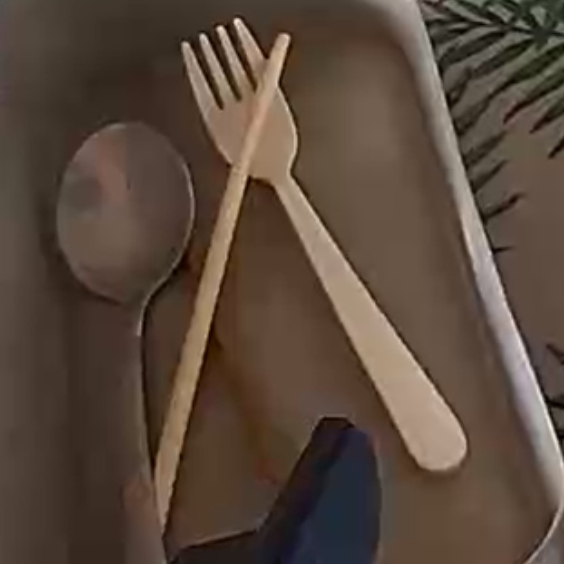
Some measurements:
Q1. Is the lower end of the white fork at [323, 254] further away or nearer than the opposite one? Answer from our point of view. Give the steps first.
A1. Ends: lower [456, 467]; upper [201, 35]
Axis, upper to lower (right, down, forward): x=0.41, y=0.73, z=-0.54
Result: Nearer.

